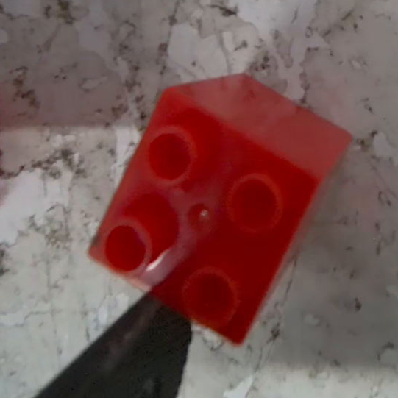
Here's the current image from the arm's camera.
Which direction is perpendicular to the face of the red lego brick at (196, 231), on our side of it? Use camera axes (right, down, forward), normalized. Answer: x=-0.38, y=0.21, z=-0.90
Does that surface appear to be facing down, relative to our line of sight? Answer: yes
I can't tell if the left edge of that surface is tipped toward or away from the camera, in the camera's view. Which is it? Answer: away
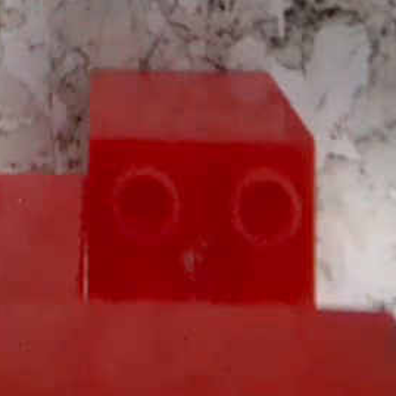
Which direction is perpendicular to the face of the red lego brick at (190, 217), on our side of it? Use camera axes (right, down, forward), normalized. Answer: x=0.20, y=0.15, z=-0.97
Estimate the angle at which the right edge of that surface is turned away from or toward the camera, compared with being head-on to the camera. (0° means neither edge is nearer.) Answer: away by 11°
